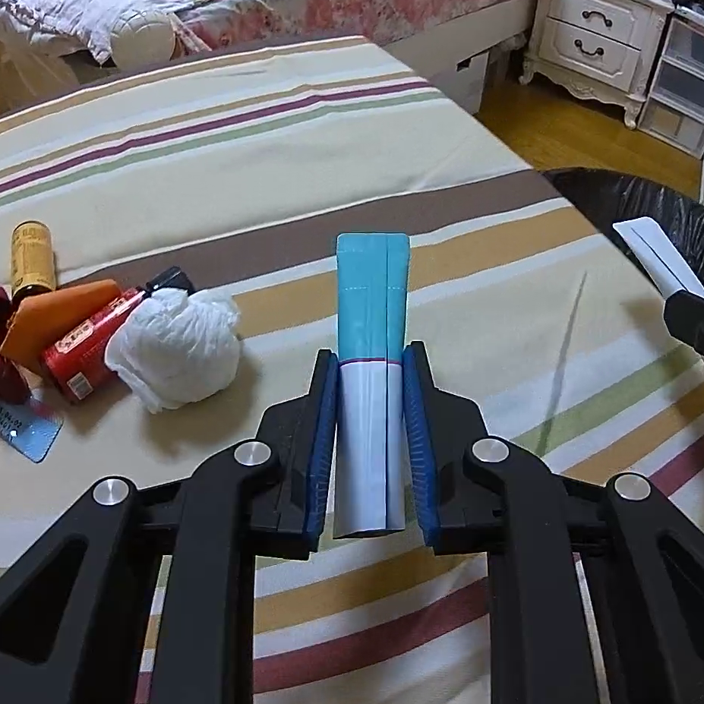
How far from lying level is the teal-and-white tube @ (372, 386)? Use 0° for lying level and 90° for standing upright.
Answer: 6 degrees
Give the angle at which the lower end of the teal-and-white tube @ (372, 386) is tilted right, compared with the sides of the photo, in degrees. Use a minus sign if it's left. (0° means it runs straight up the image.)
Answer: 0
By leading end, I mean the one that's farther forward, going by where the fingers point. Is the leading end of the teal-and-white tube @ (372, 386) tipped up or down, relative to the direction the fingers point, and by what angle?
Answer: 36 degrees up
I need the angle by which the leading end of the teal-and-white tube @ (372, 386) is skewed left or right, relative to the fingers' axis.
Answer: 1 degree right
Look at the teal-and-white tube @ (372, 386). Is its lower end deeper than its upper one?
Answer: no
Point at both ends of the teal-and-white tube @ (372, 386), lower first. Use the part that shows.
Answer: (371, 539) and (372, 232)
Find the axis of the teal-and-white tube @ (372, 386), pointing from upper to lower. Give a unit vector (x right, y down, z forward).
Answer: x=-0.03, y=0.90, z=-0.43
